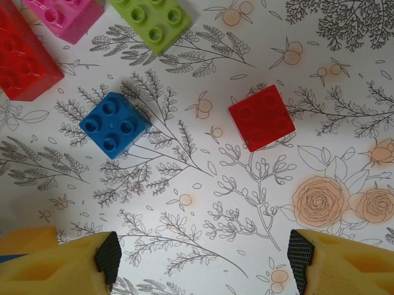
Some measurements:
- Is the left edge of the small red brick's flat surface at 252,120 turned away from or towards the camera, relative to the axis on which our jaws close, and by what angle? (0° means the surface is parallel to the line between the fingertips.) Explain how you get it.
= Normal (right, down, forward): [-0.19, 0.20, -0.96]
Line between the fingertips: [1.00, -0.02, -0.02]
Result: 10 deg away
